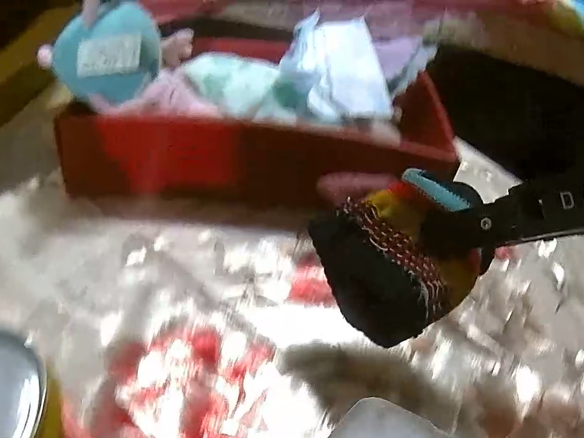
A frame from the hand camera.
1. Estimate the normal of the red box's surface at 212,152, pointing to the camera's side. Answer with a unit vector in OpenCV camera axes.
x=-0.06, y=0.61, z=-0.79
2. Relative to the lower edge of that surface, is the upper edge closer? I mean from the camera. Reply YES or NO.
YES
